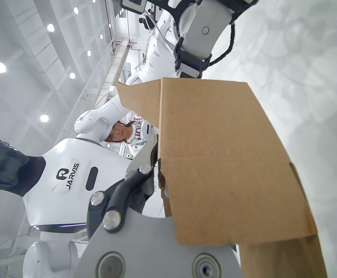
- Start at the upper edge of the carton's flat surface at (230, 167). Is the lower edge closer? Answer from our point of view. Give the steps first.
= Normal (right, down, forward): x=0.06, y=-0.51, z=-0.86
Result: Yes
